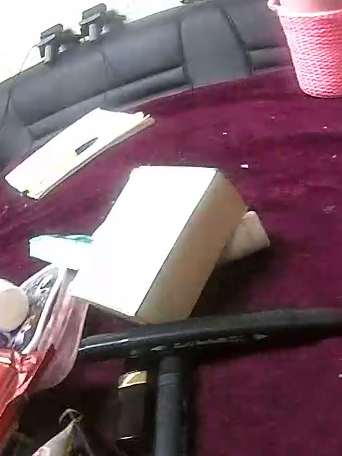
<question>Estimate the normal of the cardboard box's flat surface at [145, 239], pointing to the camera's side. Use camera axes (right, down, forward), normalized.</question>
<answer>[-0.55, -0.52, -0.65]</answer>
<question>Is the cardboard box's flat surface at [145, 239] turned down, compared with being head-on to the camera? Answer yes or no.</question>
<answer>no</answer>
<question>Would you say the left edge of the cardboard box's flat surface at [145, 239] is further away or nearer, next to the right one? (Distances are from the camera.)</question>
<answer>further away</answer>
